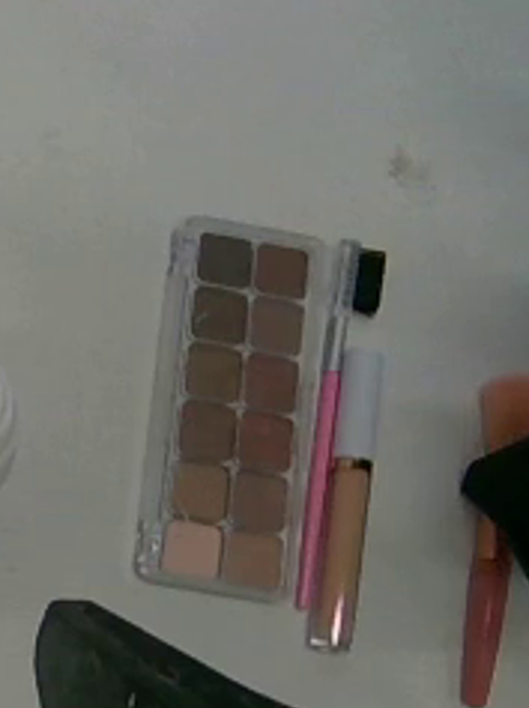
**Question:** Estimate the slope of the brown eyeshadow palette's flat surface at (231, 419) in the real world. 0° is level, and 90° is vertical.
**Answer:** 0 degrees.

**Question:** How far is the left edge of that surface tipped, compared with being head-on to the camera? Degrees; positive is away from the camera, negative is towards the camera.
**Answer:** -25

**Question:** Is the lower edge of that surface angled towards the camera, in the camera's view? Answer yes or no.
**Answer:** Yes.

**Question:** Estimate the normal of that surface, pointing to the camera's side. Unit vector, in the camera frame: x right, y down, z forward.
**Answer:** [0.42, -0.26, -0.87]

